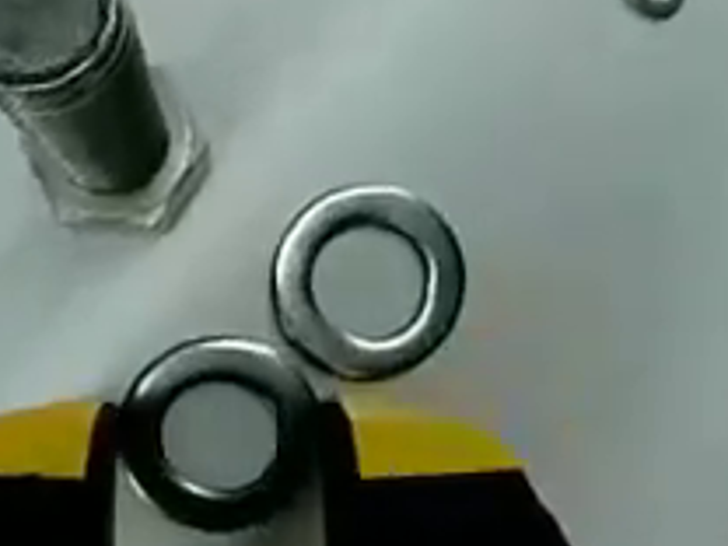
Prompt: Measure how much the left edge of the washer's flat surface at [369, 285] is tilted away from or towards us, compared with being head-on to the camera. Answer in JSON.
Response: {"direction": "towards", "degrees": 11}

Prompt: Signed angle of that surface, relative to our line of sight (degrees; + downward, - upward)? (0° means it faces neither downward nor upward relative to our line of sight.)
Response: -3

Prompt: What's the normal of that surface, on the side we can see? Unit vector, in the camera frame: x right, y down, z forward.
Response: x=0.18, y=-0.07, z=-0.98

